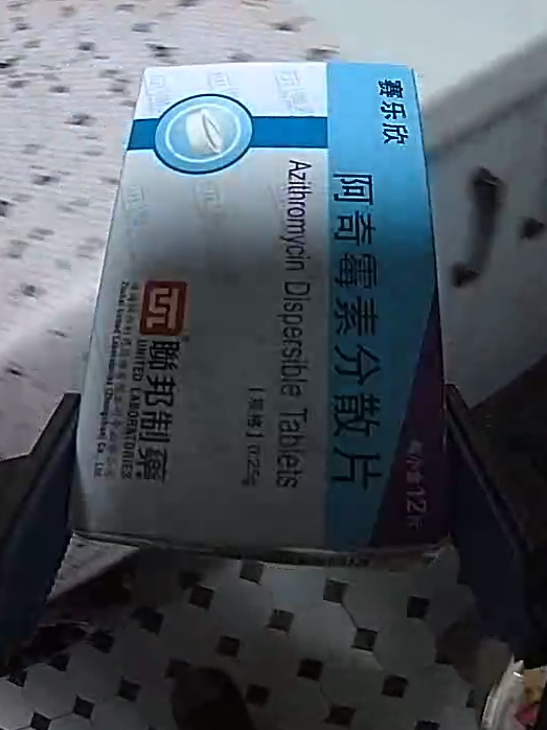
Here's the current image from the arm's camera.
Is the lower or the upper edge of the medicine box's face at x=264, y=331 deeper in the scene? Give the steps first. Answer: Normal (right, down, forward): (-0.04, -0.32, -0.95)
Result: upper
